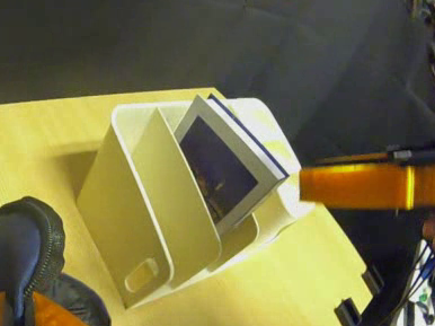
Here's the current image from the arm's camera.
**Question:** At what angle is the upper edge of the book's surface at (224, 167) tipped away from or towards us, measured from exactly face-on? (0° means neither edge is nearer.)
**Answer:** towards us by 9°

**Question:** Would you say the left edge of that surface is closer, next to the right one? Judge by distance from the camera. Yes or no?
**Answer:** no

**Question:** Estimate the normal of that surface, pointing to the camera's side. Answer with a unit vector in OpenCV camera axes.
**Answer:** [-0.62, 0.12, -0.77]

